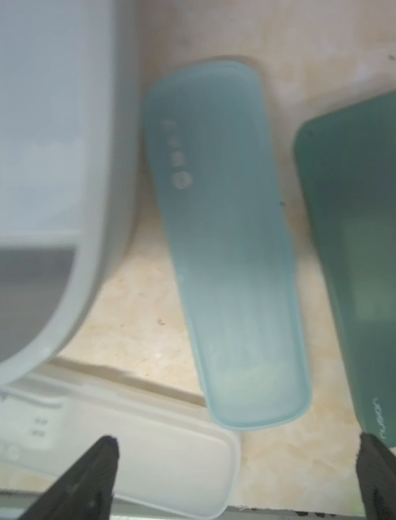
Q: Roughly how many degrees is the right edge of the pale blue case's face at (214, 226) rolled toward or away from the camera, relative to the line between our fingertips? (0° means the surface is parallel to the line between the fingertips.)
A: Toward by 4 degrees
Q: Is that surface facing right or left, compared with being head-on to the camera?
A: Left
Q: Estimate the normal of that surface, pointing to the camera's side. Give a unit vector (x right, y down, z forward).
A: [-0.22, 0.11, -0.97]
